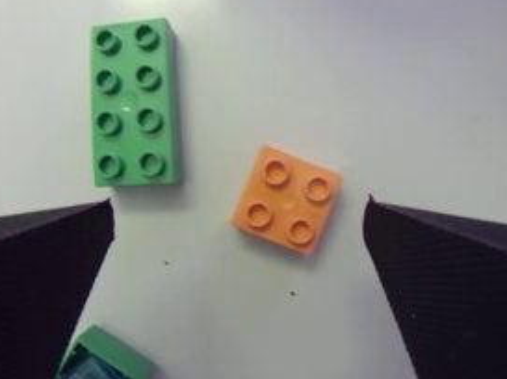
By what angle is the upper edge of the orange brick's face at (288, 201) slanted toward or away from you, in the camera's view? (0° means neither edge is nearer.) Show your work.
Normal (right, down, forward): (0.00, 0.07, -1.00)
Result: Toward by 6°
